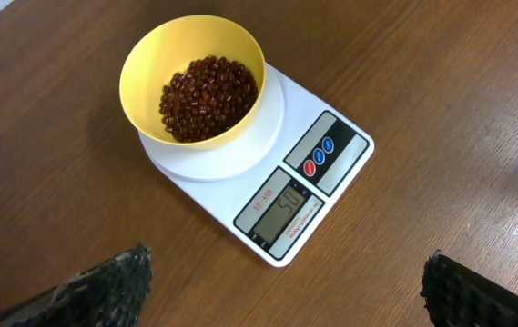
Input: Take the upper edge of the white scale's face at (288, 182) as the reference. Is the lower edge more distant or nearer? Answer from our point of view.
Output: Nearer.
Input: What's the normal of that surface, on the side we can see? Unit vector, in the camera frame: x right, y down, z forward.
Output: [-0.07, -0.21, -0.97]
